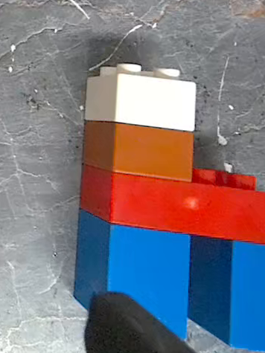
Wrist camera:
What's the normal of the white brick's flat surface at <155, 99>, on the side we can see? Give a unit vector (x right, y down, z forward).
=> x=0.44, y=0.10, z=-0.89
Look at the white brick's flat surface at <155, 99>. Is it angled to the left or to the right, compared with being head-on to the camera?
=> Right.
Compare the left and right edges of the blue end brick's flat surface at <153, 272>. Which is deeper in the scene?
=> Right.
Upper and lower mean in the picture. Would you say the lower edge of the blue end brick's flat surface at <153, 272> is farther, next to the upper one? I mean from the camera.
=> Yes.
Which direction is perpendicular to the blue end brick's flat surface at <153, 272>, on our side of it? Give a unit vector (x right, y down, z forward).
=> x=0.42, y=0.09, z=-0.90
